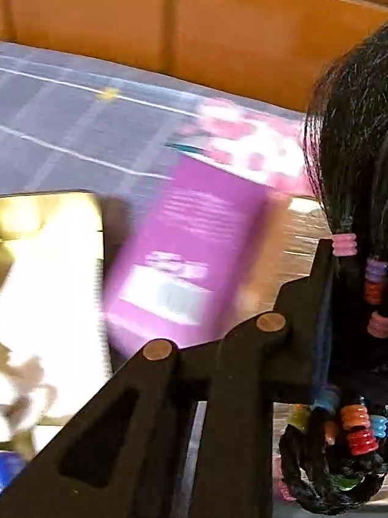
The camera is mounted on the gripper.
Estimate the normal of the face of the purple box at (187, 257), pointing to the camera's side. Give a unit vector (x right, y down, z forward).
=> [0.07, -0.44, -0.90]
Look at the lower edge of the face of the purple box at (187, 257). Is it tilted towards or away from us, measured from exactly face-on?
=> towards us
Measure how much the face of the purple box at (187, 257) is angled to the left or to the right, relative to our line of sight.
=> to the right by 3°
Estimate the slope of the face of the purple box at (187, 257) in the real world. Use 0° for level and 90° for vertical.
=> 9°
